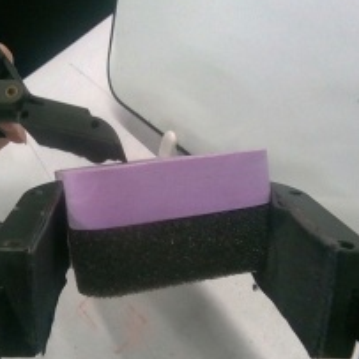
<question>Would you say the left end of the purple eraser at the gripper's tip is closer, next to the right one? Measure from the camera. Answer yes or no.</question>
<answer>yes</answer>
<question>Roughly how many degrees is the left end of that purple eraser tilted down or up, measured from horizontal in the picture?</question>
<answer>7° down</answer>
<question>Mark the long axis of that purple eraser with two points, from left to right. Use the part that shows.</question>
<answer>(60, 205) and (269, 180)</answer>
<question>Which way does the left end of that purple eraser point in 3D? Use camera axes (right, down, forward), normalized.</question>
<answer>(-0.96, 0.11, -0.26)</answer>
